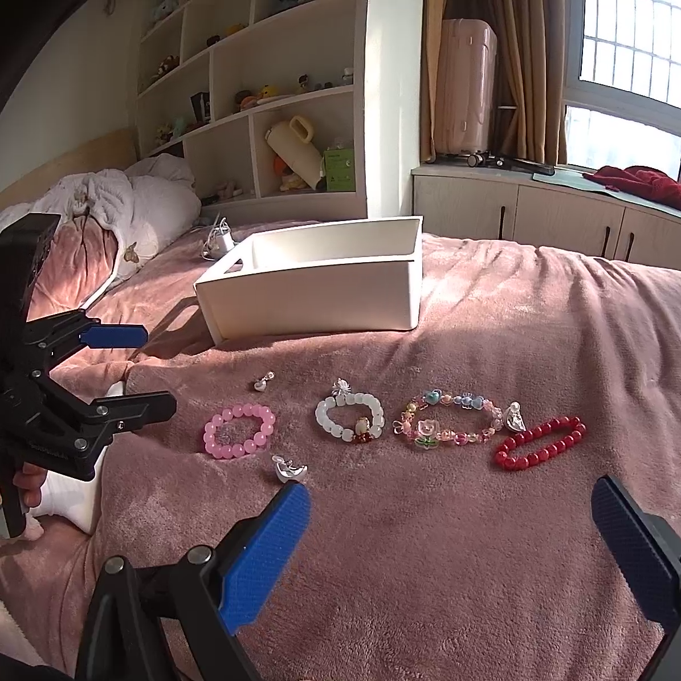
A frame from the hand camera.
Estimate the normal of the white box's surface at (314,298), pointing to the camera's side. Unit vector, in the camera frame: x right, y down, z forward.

(-0.18, 0.66, -0.73)

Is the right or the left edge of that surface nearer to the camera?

Right.

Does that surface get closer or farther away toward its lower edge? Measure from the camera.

Farther away.

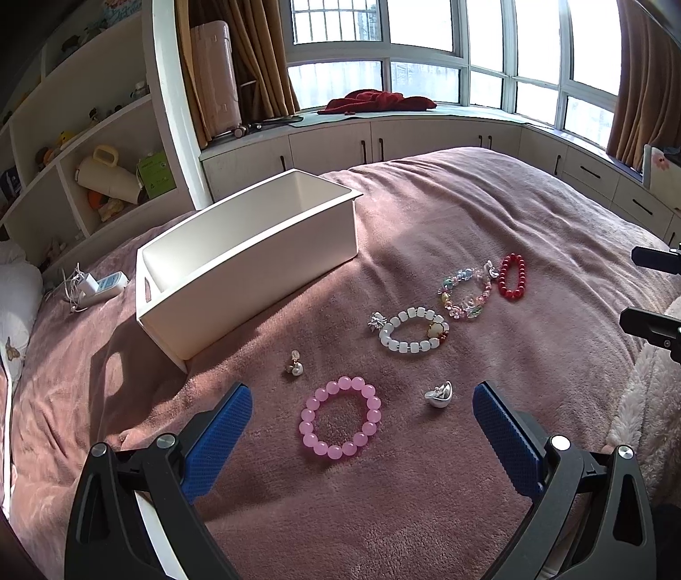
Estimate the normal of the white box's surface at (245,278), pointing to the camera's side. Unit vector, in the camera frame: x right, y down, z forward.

(0.62, 0.55, -0.57)

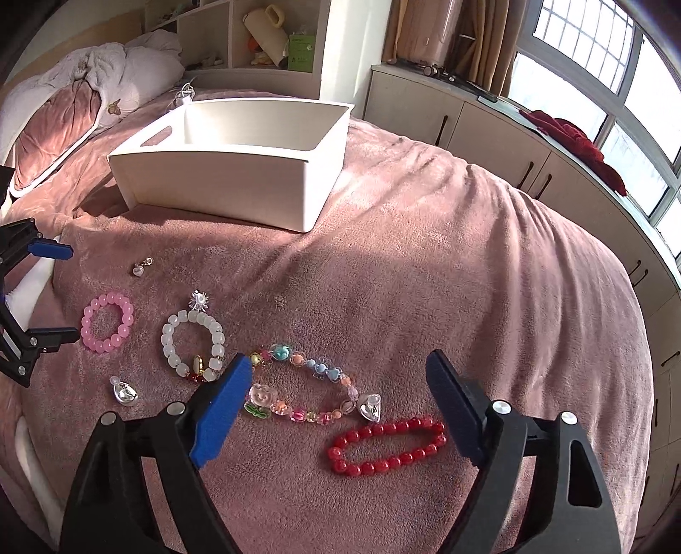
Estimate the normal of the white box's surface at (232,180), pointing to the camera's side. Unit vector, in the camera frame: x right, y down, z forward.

(-0.22, 0.83, -0.51)

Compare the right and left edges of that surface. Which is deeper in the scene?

Left.

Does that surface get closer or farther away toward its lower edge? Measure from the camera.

Farther away.

